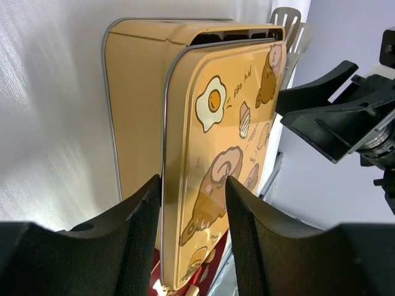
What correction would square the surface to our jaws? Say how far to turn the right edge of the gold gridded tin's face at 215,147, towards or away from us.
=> Turn it towards us by 56 deg.
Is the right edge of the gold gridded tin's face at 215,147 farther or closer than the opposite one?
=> Farther.
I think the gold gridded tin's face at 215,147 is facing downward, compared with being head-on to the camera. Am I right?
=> Yes.
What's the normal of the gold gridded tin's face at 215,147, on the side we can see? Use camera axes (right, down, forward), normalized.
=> x=0.83, y=0.30, z=-0.47
